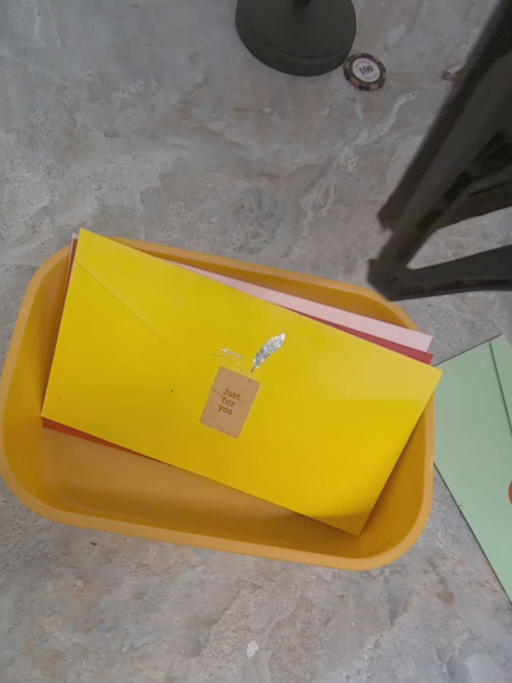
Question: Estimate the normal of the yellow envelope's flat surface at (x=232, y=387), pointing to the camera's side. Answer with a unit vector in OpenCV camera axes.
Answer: [0.01, 0.20, -0.98]

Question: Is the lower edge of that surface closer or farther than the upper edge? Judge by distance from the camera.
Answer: Farther

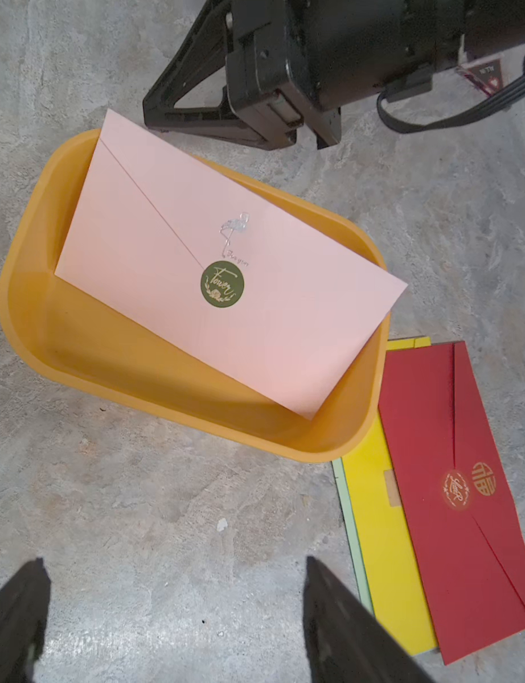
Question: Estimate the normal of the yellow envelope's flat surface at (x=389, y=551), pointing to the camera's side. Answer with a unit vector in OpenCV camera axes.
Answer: [0.40, -0.23, -0.89]

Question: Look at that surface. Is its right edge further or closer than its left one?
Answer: Further

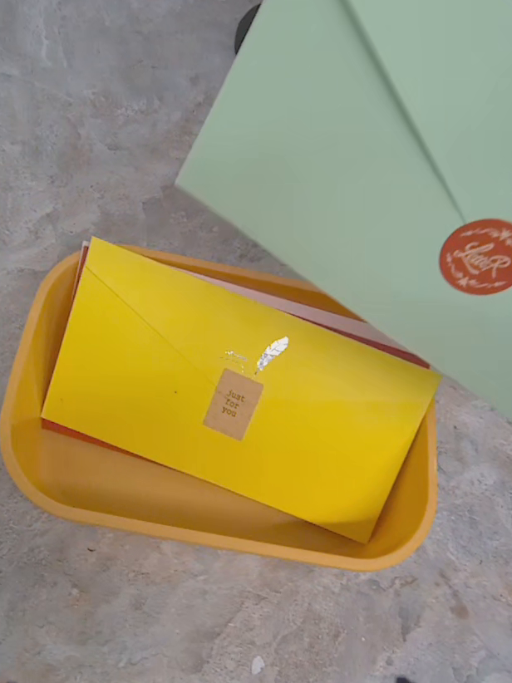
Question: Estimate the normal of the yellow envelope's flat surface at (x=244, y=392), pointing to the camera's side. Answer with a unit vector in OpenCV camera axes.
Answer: [0.03, 0.16, -0.99]

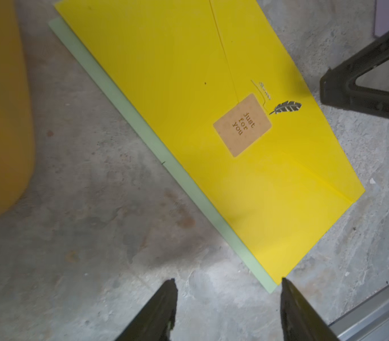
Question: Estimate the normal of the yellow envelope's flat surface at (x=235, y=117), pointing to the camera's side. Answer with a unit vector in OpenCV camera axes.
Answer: [0.08, 0.05, -1.00]

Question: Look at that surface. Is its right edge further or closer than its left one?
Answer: Further

